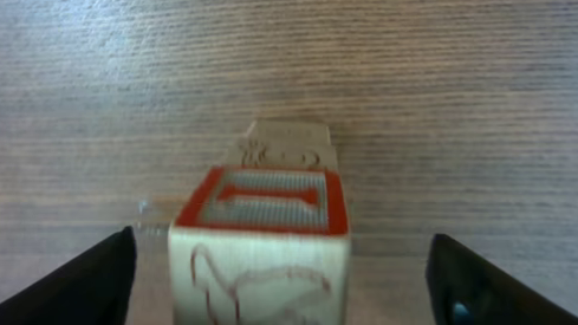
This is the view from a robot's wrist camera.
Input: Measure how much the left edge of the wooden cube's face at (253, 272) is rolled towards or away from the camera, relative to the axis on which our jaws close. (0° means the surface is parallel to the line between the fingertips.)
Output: away by 4°
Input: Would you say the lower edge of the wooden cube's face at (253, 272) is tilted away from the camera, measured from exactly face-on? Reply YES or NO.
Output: YES
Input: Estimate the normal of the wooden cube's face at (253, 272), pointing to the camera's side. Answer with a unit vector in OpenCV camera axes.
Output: x=-0.06, y=0.29, z=-0.95
